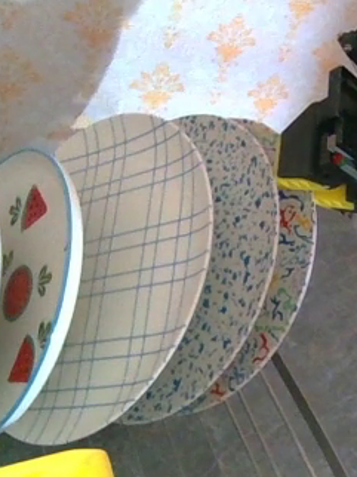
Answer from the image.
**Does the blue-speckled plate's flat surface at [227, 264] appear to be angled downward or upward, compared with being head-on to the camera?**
upward

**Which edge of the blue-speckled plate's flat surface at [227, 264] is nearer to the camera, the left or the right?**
the right edge

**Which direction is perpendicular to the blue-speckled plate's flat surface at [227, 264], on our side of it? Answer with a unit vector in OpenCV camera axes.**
x=-0.78, y=-0.30, z=-0.55

